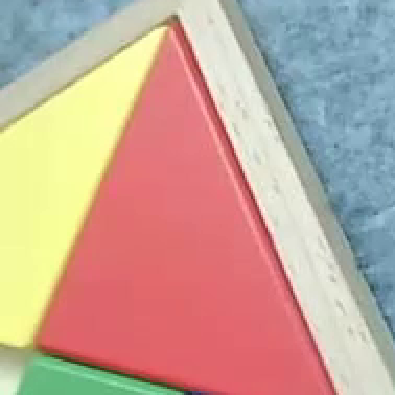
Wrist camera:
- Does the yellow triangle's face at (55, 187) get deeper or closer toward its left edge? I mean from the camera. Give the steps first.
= Normal (right, down, forward): [-0.64, -0.31, -0.71]
Result: Deeper
